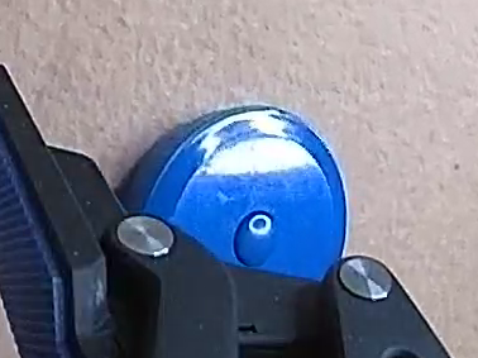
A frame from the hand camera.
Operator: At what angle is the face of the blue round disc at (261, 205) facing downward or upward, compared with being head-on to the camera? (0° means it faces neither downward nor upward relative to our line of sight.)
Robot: down by 4°
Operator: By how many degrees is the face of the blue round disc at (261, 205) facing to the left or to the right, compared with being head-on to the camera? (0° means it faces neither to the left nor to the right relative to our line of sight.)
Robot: right by 37°
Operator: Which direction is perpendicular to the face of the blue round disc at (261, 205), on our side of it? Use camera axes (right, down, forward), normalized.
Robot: (0.57, 0.02, -0.82)
